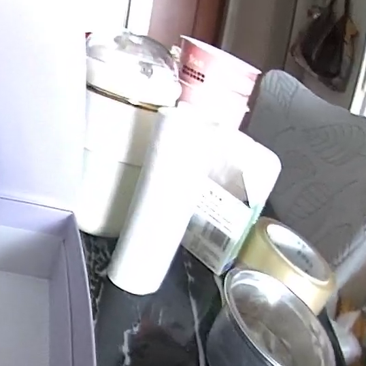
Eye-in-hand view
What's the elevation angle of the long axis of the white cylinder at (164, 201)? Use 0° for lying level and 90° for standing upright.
88°
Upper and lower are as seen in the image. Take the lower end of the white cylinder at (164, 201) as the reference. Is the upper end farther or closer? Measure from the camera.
Closer
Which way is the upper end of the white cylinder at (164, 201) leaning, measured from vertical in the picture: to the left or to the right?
To the right
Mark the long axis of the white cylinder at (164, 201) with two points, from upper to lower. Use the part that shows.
(192, 109) and (128, 292)
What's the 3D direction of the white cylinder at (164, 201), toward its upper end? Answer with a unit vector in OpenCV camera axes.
[0.36, -0.87, -0.33]
